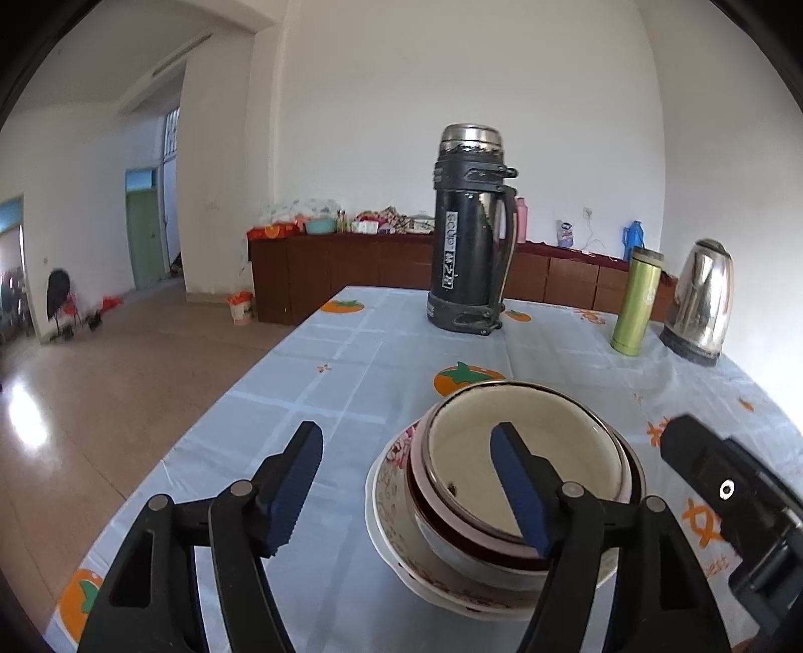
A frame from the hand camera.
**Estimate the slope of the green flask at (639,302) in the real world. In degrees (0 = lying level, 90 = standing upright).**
87°

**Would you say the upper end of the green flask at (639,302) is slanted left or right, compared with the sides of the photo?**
right

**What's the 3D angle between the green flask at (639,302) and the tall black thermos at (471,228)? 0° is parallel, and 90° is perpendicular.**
5°

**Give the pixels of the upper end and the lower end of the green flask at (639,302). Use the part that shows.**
(649,249) and (624,354)

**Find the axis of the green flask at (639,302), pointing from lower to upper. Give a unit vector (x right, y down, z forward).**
[0.06, -0.93, -0.35]

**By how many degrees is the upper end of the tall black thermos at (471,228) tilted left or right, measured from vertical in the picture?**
right by 1°

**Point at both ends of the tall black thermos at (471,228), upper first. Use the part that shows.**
(471,124) and (466,334)

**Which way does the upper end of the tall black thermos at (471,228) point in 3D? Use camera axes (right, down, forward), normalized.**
[-0.02, -0.93, -0.36]

